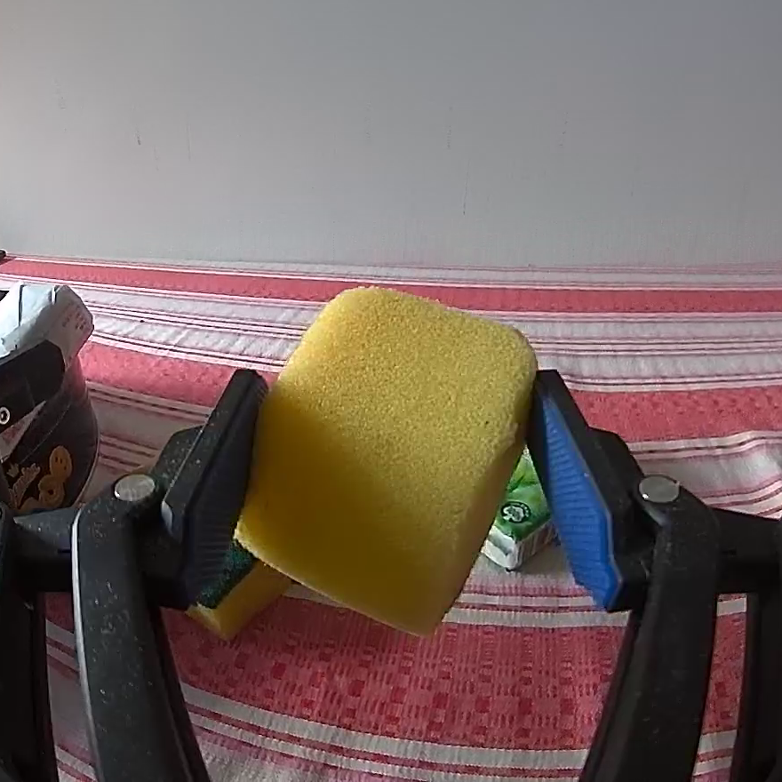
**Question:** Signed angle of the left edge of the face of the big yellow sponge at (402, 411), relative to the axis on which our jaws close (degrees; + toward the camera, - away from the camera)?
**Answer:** -5

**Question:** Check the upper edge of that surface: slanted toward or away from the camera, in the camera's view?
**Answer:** Away from the camera

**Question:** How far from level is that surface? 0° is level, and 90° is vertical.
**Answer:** 37 deg

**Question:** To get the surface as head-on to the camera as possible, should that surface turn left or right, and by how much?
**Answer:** Turn it right by 4 deg

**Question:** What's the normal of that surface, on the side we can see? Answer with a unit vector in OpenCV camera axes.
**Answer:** (-0.08, -0.35, -0.93)

